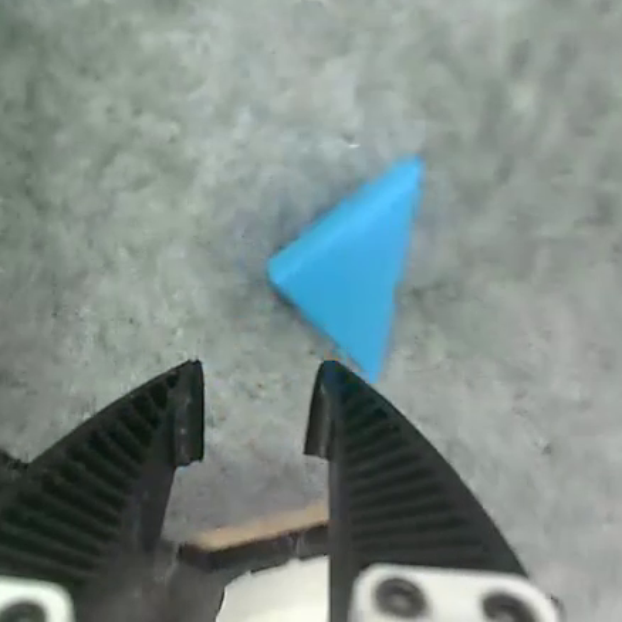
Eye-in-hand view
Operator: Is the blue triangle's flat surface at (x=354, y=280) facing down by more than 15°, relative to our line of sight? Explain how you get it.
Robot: Normal (right, down, forward): x=0.12, y=0.59, z=-0.80
Result: Yes.
